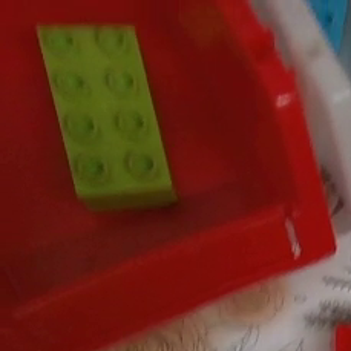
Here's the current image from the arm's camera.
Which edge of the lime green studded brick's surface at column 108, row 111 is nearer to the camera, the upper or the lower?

the lower edge

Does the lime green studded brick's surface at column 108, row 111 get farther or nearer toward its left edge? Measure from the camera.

farther

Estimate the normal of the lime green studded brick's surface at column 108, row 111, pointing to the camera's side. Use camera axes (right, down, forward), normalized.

x=-0.09, y=-0.38, z=-0.92

